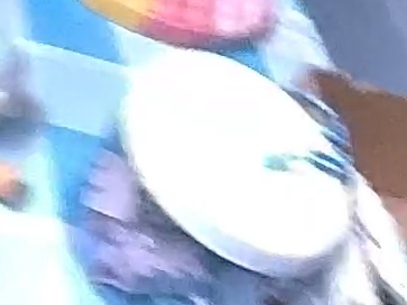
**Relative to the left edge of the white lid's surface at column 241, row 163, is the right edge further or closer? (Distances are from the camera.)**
Further

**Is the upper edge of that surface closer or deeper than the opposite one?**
Deeper

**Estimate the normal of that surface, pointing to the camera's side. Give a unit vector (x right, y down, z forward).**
x=0.49, y=-0.62, z=-0.61

